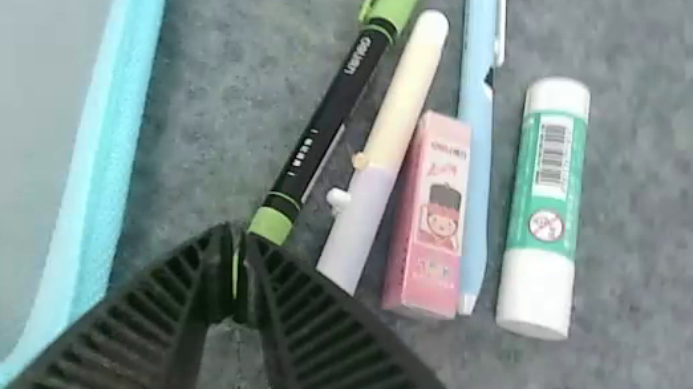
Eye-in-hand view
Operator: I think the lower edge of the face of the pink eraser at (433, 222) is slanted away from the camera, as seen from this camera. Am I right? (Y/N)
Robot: N
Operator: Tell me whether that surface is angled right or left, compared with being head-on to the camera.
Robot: right
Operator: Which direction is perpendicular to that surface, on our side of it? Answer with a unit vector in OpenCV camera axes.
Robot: (0.32, -0.27, -0.91)
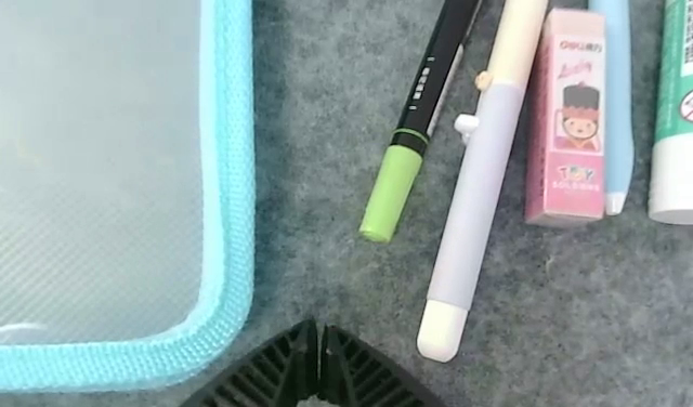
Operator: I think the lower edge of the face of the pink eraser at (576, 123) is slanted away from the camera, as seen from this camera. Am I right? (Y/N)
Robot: N
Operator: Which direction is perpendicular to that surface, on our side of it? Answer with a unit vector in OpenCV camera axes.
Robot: (-0.02, -0.24, -0.97)
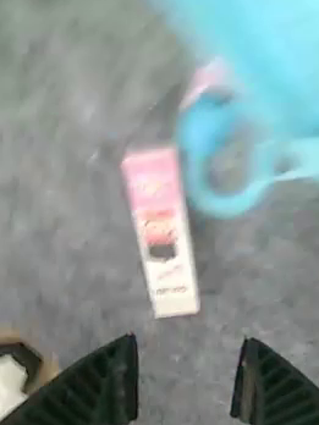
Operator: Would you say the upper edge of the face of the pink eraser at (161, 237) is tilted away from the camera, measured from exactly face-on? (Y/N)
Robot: N
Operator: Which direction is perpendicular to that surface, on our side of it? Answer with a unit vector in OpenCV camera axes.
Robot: (-0.11, 0.37, -0.92)
